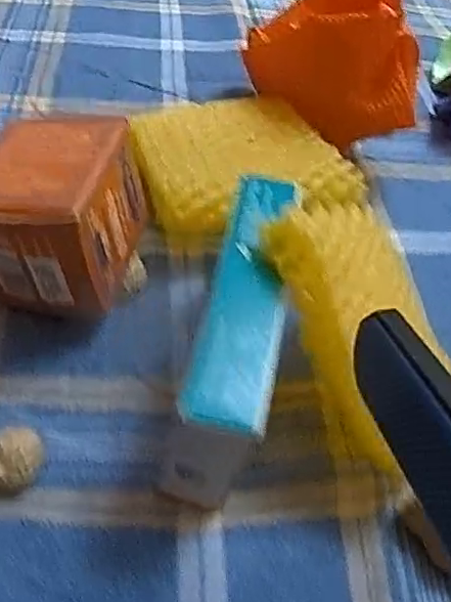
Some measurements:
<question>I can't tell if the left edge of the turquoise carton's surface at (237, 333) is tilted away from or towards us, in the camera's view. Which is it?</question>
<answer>towards</answer>
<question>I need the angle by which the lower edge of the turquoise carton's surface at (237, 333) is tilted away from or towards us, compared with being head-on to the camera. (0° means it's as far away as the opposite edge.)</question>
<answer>36° towards</answer>
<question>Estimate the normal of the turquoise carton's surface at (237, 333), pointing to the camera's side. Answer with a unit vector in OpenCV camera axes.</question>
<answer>[0.17, -0.61, -0.77]</answer>
